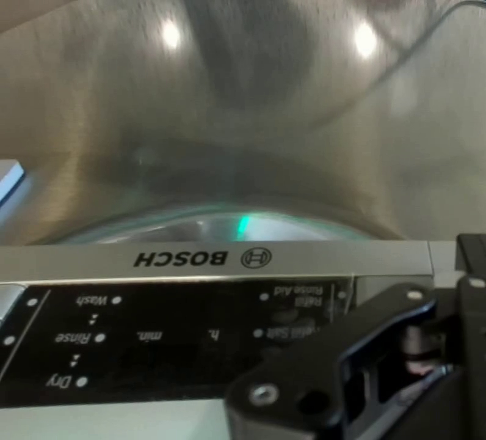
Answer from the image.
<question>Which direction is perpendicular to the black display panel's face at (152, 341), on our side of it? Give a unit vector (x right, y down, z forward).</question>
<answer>(-0.18, -0.70, -0.70)</answer>
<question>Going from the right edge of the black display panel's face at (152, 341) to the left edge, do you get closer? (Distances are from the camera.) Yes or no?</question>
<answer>No.</answer>
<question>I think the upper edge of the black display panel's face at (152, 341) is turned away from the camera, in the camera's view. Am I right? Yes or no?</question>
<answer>Yes.</answer>
